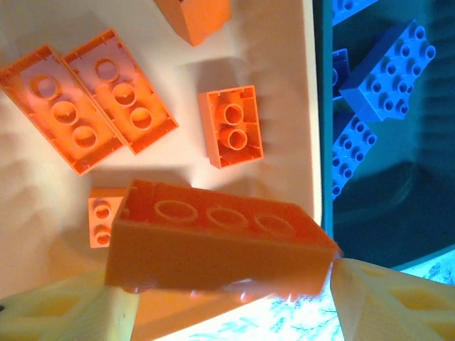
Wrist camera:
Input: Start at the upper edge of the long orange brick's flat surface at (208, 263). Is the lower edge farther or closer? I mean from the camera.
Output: Farther
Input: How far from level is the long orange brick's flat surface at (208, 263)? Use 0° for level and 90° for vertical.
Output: 11 degrees
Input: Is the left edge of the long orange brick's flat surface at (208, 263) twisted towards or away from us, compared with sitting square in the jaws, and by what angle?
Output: 9 degrees towards us
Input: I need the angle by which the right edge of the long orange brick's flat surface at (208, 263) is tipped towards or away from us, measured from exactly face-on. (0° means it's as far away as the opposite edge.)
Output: 6 degrees away from us
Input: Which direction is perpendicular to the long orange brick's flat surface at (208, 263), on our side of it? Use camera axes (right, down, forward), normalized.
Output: (0.14, 0.29, -0.95)
